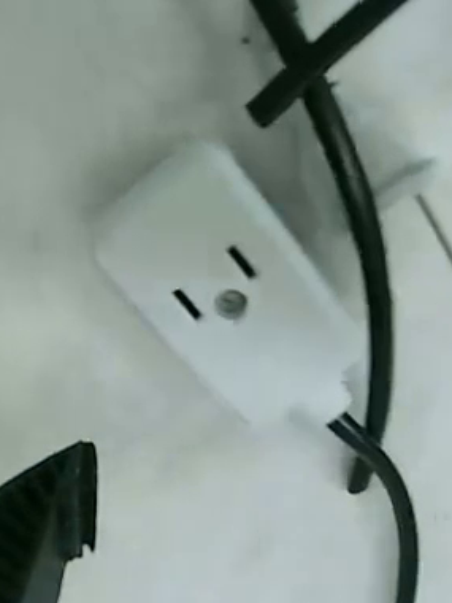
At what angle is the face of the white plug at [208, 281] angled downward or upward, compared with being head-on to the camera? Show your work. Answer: Normal (right, down, forward): x=0.08, y=0.32, z=-0.94
Result: 17° down
